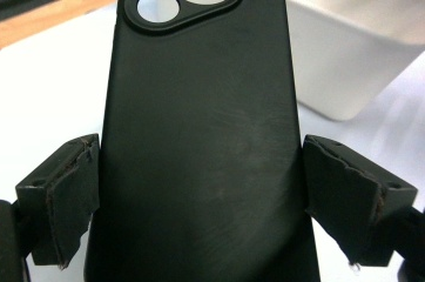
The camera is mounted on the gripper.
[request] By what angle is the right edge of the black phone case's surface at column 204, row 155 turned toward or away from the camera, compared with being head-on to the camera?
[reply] 6° away from the camera.
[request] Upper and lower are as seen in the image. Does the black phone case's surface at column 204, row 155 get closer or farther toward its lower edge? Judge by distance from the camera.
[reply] Closer.
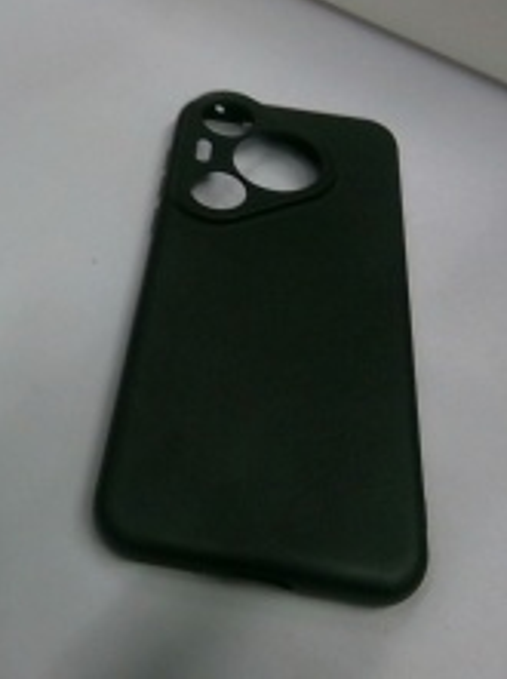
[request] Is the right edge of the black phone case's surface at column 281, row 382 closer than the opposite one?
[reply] No.
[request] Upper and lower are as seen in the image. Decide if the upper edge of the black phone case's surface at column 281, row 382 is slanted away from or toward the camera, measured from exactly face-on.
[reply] Away from the camera.
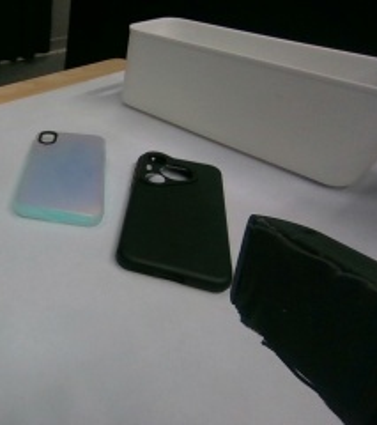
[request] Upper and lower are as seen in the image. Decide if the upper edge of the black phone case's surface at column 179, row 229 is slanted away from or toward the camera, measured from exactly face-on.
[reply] Away from the camera.
